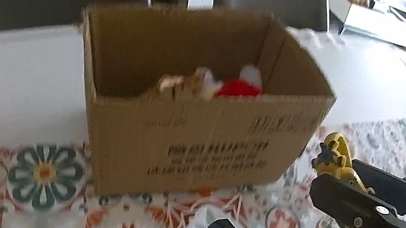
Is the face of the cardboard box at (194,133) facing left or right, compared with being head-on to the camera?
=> right
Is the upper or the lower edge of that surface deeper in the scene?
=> lower
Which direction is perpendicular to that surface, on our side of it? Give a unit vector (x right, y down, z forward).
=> (0.24, 0.74, -0.63)
